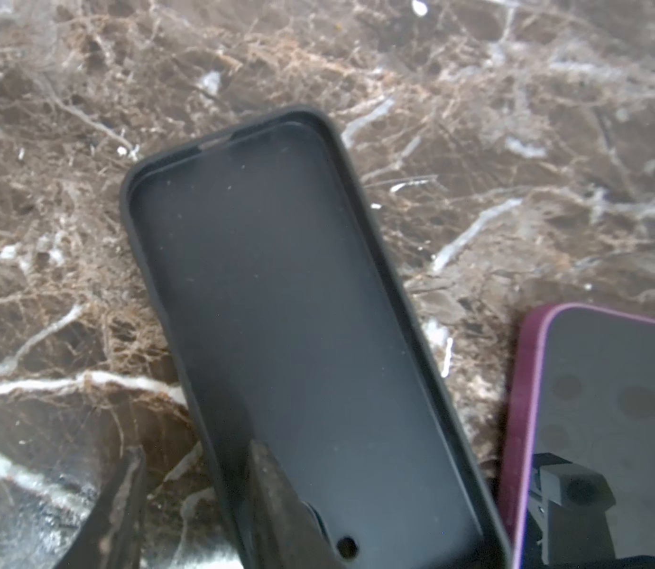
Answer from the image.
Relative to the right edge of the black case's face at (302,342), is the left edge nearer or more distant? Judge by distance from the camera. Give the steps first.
Normal (right, down, forward): (0.42, -0.07, -0.91)
Result: nearer
